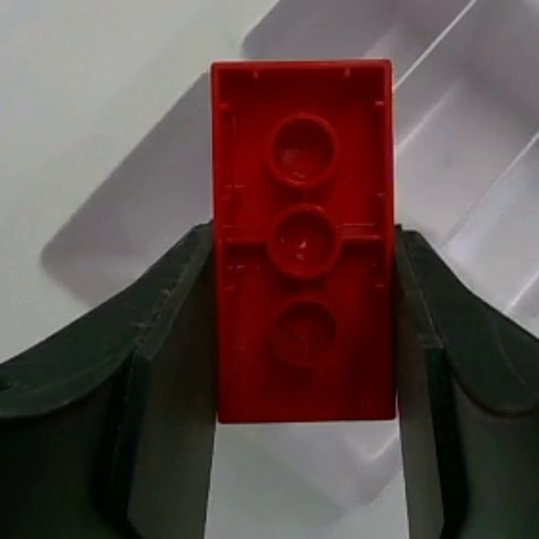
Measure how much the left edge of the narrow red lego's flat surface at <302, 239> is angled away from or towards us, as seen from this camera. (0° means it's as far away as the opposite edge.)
1° away from us

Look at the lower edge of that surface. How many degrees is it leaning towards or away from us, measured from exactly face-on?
5° away from us

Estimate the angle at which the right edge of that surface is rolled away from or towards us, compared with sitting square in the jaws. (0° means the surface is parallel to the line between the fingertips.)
2° away from us

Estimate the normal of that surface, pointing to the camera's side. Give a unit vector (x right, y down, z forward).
[-0.06, 0.12, -0.99]

